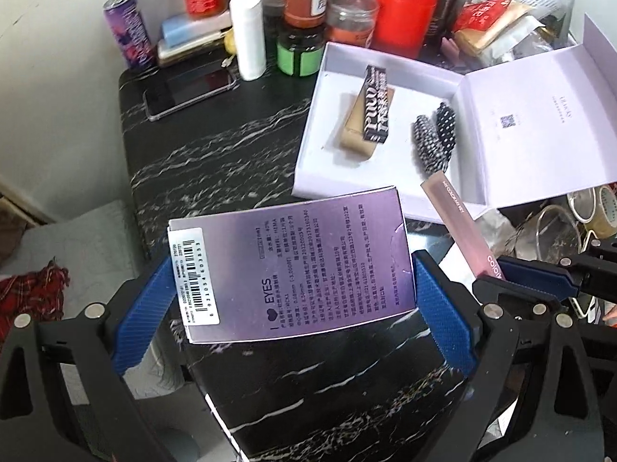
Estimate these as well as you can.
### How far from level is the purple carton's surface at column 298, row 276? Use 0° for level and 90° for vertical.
15 degrees.

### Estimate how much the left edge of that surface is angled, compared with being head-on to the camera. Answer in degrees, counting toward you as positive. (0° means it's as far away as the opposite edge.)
3

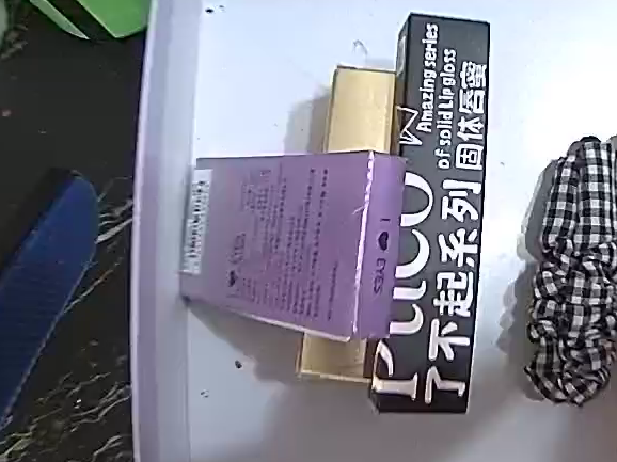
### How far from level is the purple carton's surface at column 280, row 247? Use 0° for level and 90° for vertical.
44 degrees.

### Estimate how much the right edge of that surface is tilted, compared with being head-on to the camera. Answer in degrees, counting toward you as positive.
51

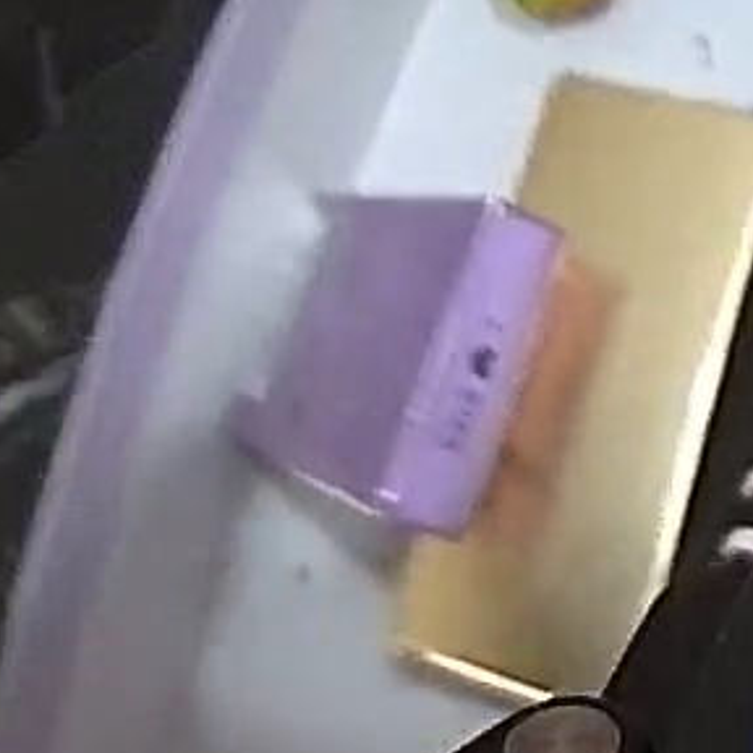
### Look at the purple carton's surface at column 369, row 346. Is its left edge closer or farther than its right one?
Farther.

